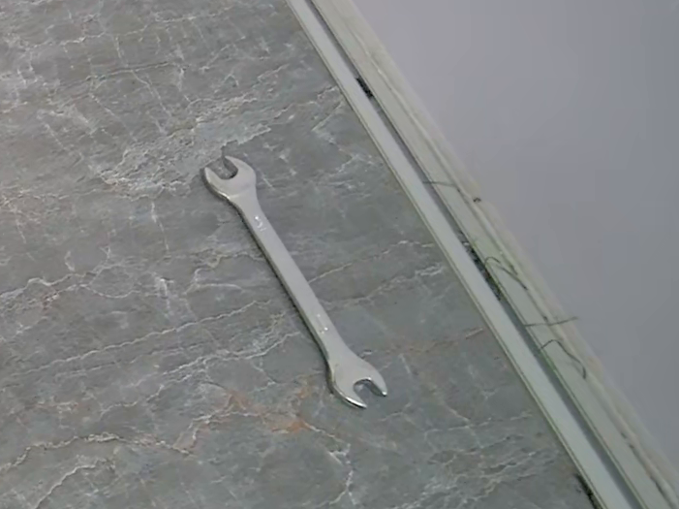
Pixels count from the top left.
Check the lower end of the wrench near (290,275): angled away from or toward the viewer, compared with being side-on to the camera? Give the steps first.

Ends: lower (369,405); upper (220,159)
Axis, upper to lower (right, down, forward): x=0.46, y=0.84, z=-0.30
Result: Toward

